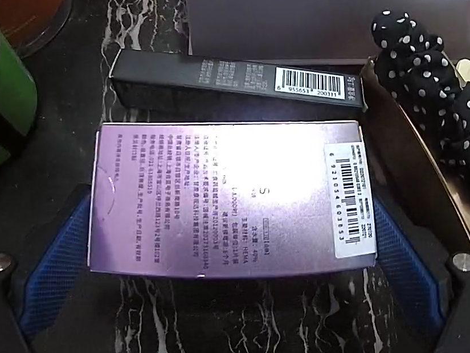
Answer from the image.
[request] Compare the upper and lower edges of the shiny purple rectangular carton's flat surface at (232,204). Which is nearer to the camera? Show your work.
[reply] Normal (right, down, forward): [0.02, -0.23, -0.97]
Result: The lower edge.
